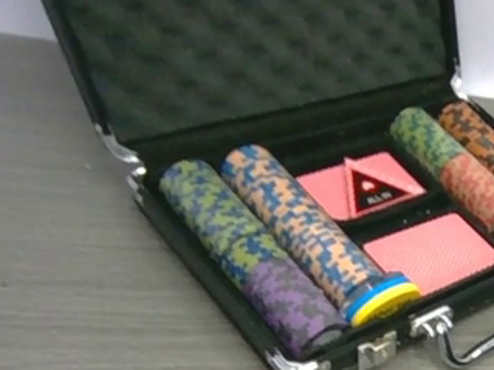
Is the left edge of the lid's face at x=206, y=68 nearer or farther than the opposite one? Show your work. Normal (right, down, forward): [0.39, 0.23, -0.89]
Result: nearer
